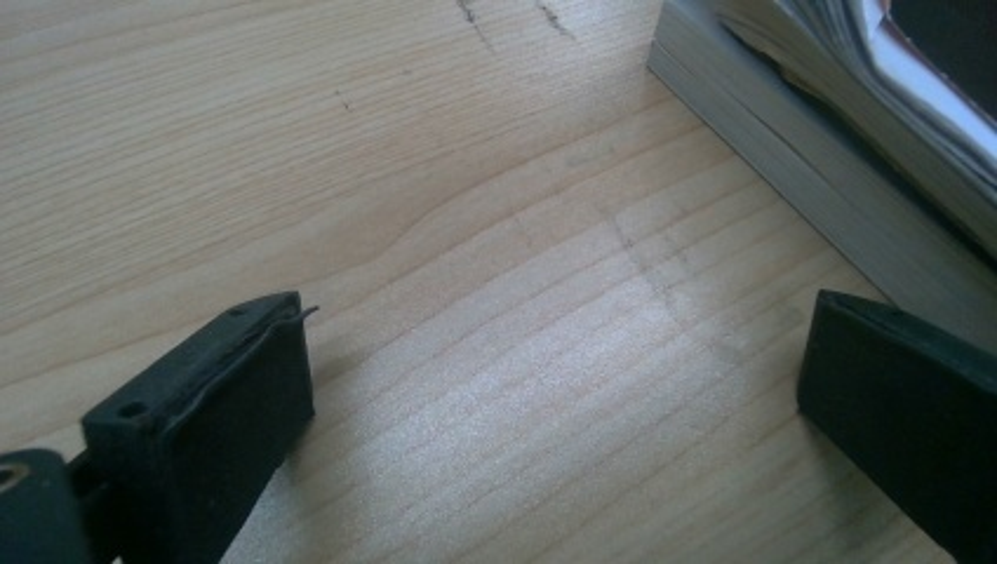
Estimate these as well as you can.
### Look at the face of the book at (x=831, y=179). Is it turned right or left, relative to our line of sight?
Left

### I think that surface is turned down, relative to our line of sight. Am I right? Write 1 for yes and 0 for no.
1

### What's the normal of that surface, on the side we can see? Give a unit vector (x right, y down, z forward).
x=-0.86, y=0.44, z=-0.25

